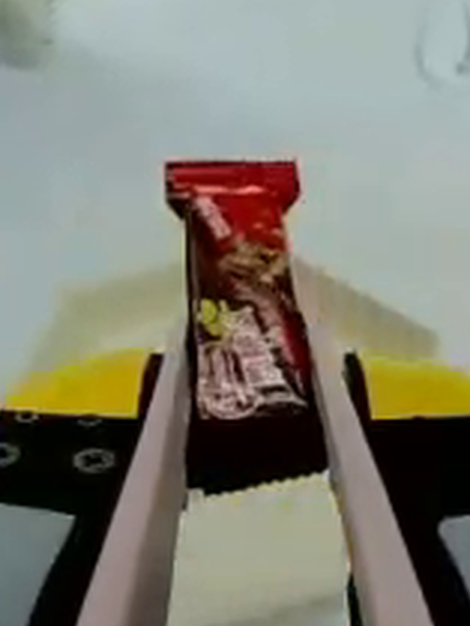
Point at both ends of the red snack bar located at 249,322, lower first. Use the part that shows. 273,487 and 227,156
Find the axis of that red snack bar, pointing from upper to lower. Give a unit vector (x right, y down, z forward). [0.08, 0.72, -0.69]
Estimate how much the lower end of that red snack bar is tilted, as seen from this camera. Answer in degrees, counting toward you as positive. 47
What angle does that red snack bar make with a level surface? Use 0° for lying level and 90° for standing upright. 6 degrees
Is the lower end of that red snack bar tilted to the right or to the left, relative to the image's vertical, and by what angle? 8 degrees right
